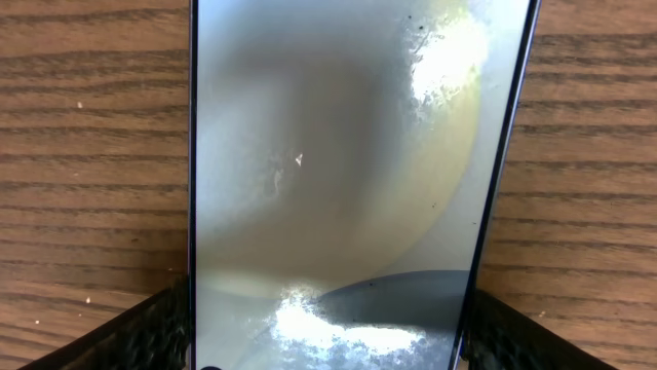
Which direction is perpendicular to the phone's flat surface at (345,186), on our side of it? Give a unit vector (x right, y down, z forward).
[-0.05, 0.23, -0.97]
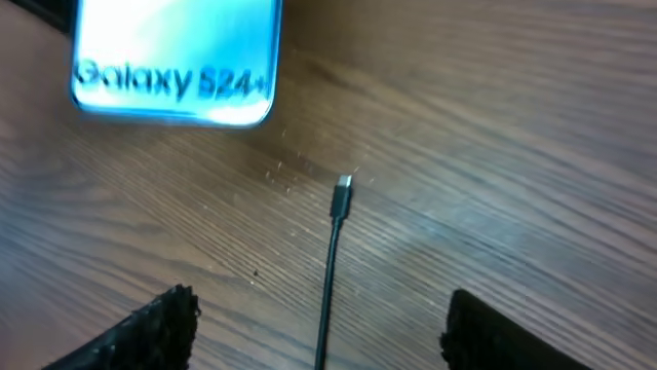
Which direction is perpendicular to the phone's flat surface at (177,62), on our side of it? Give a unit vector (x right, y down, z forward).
[0.04, -0.02, -1.00]
